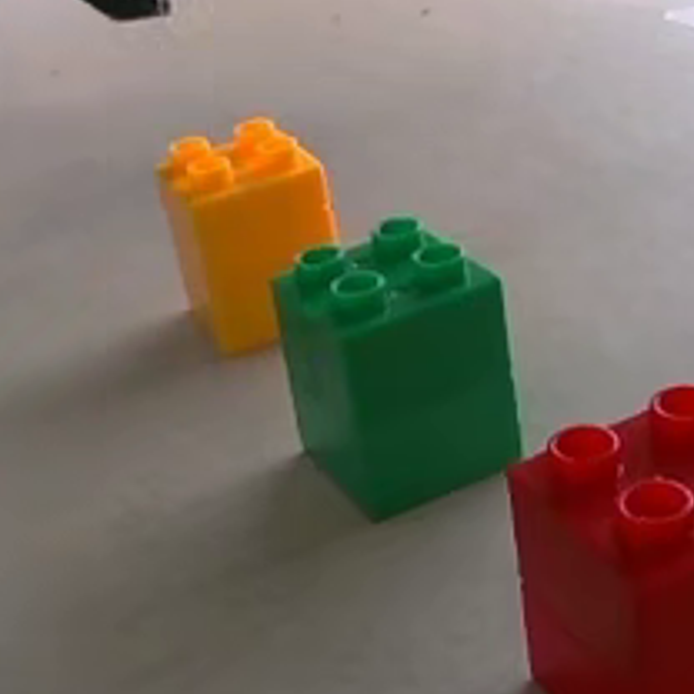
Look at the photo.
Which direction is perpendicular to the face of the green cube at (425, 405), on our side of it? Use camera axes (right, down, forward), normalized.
[0.39, 0.33, -0.86]
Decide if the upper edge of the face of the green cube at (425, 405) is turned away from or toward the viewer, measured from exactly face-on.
toward
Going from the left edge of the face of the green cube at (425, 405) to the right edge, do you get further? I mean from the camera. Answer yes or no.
yes
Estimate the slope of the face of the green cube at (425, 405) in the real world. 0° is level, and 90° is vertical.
87 degrees
